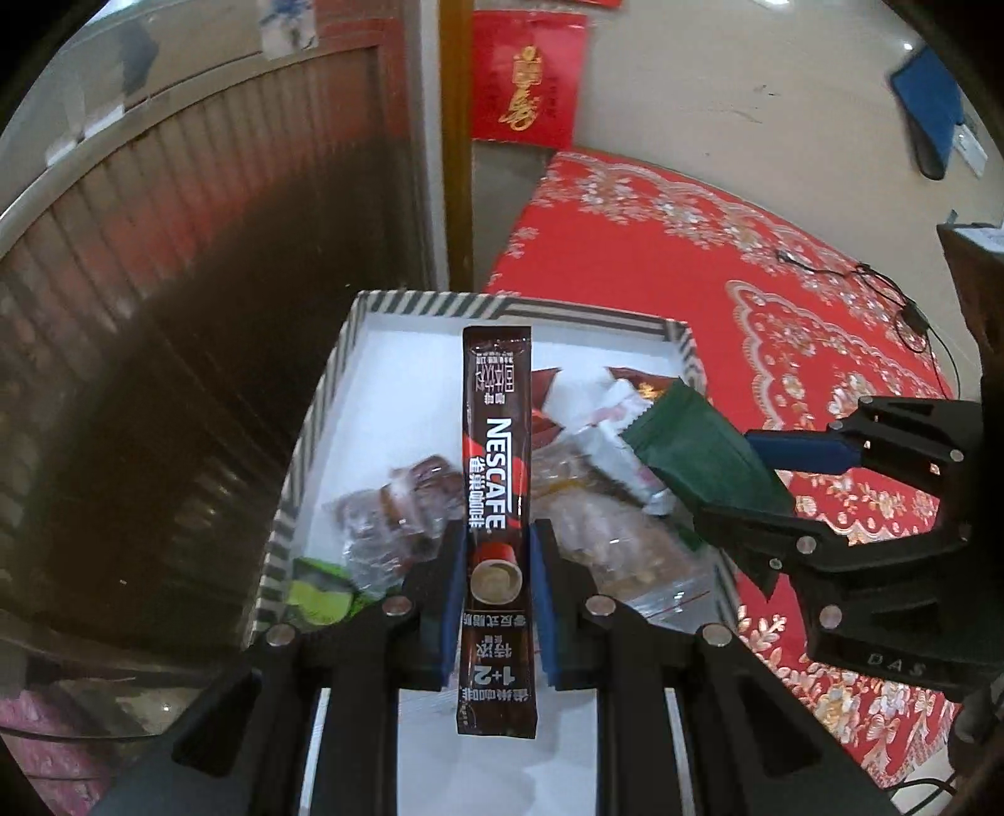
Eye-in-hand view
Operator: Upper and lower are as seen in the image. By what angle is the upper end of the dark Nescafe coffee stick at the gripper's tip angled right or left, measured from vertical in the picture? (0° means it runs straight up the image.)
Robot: 0°
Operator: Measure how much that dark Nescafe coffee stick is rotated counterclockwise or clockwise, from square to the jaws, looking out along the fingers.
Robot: 0°
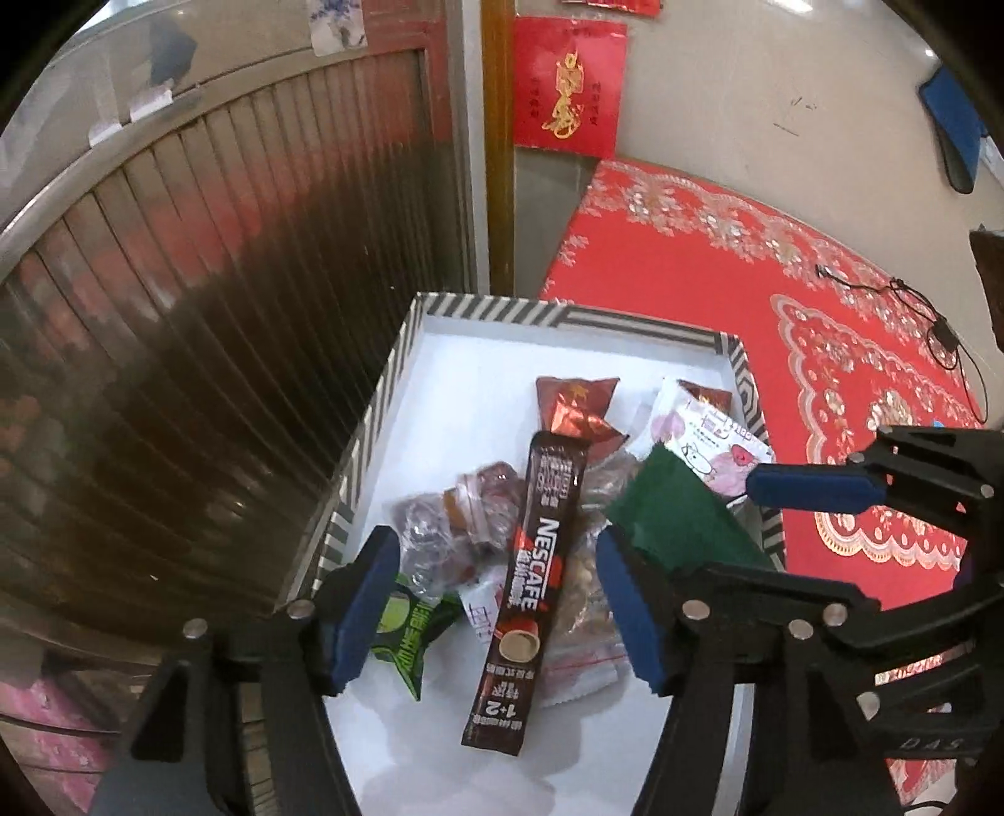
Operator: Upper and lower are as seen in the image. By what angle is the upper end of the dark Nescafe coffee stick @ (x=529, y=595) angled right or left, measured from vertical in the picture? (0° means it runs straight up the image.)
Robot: right by 14°
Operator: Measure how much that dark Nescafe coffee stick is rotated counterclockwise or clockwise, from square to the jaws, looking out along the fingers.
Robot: clockwise by 15°
